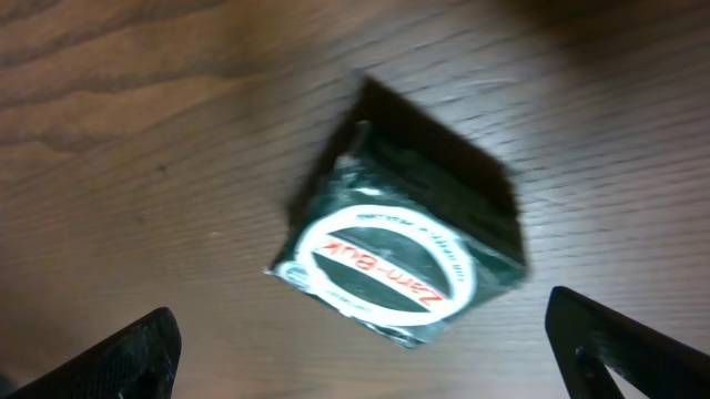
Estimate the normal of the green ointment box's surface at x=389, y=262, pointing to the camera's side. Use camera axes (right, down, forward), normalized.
[-0.21, 0.56, -0.80]
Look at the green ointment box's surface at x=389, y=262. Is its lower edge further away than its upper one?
Yes.
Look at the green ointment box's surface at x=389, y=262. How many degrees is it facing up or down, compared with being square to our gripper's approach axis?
10 degrees down.
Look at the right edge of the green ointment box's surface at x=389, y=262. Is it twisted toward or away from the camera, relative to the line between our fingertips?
Toward.
